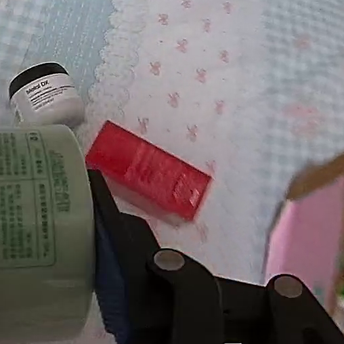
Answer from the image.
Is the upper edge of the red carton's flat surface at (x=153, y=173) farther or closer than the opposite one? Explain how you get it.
Normal (right, down, forward): (0.35, -0.23, -0.91)
Result: farther
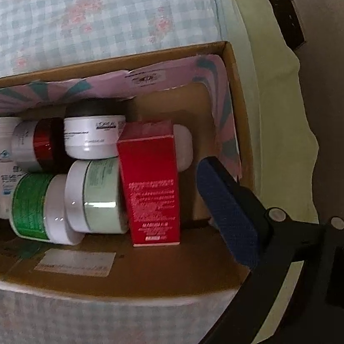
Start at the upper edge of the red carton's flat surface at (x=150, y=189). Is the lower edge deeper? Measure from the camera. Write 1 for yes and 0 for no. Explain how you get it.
Normal (right, down, forward): (0.03, 0.47, -0.88)
Result: 1
